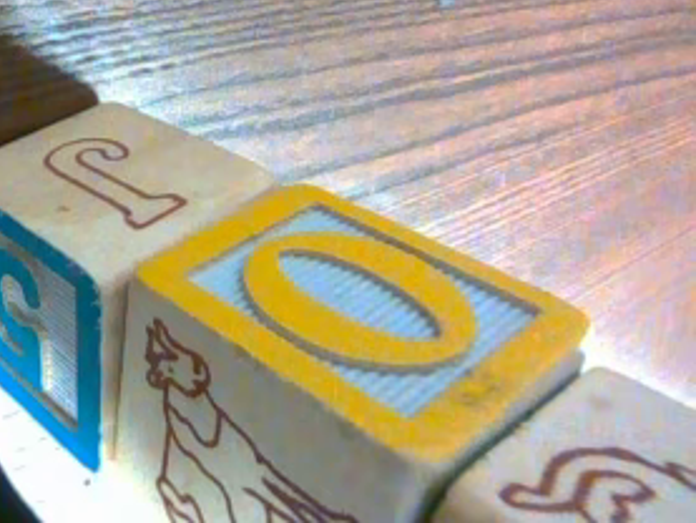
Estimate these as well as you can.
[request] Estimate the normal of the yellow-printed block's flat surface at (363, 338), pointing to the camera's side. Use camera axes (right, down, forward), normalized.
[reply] (0.18, -0.79, -0.59)
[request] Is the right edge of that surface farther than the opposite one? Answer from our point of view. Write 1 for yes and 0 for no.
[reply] 1
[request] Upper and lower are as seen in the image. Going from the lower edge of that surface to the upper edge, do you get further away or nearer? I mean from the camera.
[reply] further away
